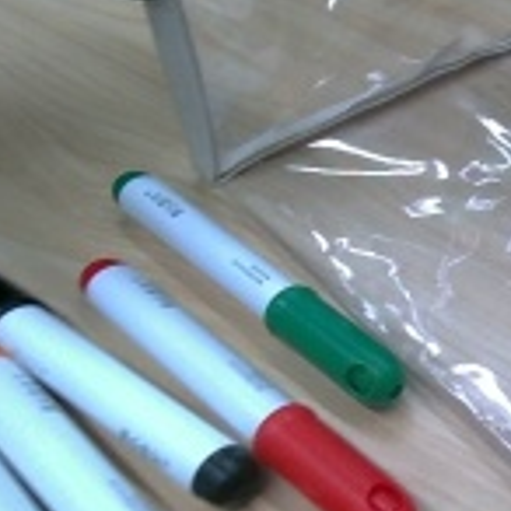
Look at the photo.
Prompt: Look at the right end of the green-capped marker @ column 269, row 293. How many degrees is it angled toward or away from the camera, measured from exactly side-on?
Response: 48 deg toward the camera

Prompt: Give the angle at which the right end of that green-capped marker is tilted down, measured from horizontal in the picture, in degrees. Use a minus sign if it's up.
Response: 38

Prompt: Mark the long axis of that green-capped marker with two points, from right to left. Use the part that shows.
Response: column 398, row 394 and column 120, row 177

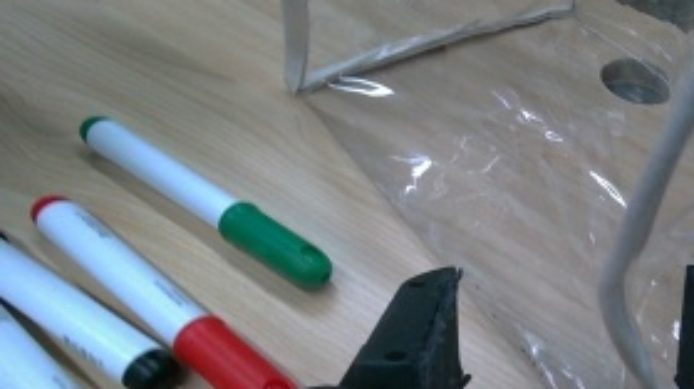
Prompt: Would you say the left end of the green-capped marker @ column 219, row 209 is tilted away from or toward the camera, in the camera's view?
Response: Away from the camera

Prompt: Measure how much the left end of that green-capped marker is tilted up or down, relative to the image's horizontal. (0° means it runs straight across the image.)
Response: 33 deg up

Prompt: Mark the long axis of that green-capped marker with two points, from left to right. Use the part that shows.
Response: column 85, row 121 and column 327, row 279

